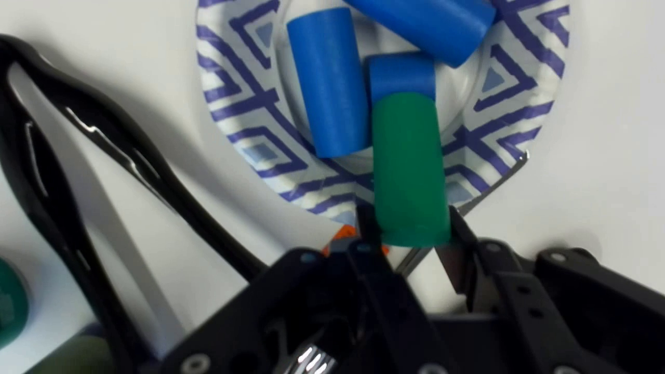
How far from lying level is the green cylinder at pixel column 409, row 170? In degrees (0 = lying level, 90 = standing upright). 34 deg.
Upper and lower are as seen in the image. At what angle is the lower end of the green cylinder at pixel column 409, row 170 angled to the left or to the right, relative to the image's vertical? 4 deg to the right.
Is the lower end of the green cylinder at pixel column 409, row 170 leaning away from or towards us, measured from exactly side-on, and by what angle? 28 deg towards us.
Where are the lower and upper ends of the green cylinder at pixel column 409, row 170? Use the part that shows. column 414, row 248 and column 404, row 92
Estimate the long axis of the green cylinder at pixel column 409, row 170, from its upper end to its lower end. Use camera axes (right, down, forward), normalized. (-0.03, 0.91, -0.42)
